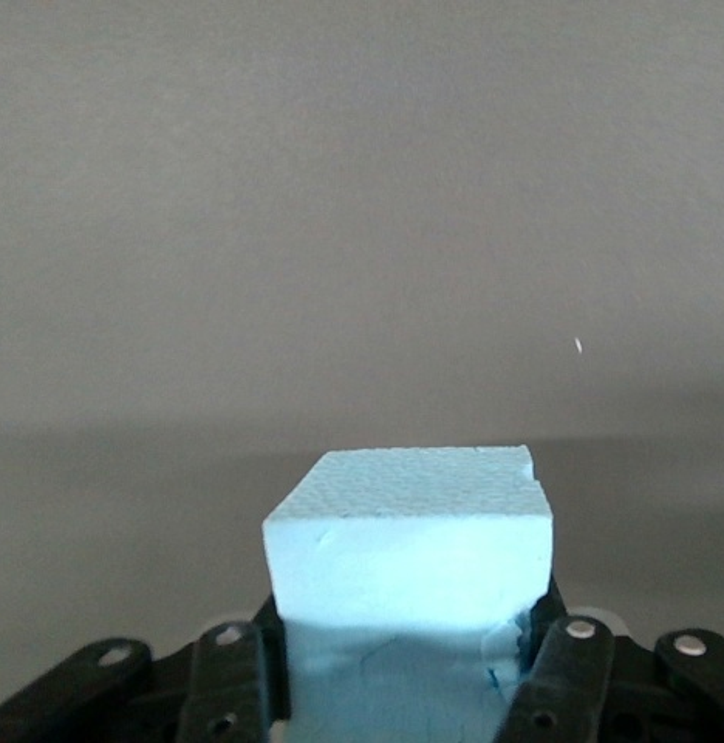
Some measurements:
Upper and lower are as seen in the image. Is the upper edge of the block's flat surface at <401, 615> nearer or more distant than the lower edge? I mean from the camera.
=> nearer
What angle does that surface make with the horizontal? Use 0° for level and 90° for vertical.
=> 4 deg
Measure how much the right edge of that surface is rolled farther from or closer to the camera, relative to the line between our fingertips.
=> 3 deg farther
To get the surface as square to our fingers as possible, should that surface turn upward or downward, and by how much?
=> turn it 6 deg up
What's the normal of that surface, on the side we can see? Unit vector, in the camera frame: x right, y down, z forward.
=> (-0.11, 0.17, -0.98)
